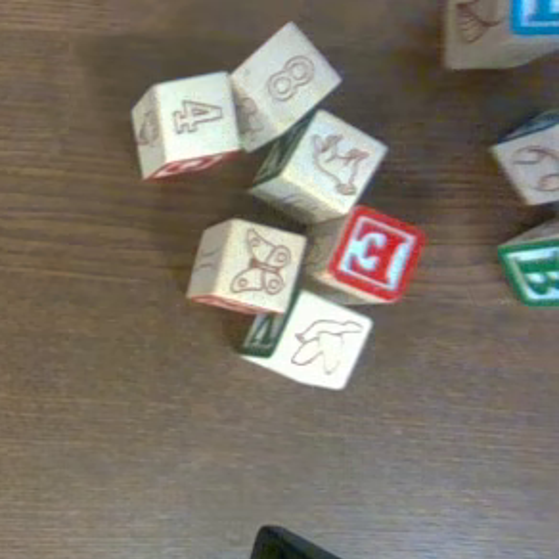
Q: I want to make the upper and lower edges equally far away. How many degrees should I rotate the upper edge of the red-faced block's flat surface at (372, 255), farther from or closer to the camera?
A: turn it closer to the camera by 8°
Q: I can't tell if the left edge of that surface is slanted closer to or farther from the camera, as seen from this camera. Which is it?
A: closer
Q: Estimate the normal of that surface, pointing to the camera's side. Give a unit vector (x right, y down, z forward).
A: [0.46, -0.09, -0.89]
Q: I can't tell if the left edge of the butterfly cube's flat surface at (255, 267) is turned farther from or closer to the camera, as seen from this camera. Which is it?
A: closer
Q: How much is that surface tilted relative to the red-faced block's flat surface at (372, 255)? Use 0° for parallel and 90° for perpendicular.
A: 3°
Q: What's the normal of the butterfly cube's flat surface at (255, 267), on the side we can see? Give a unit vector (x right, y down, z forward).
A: [0.49, -0.05, -0.87]
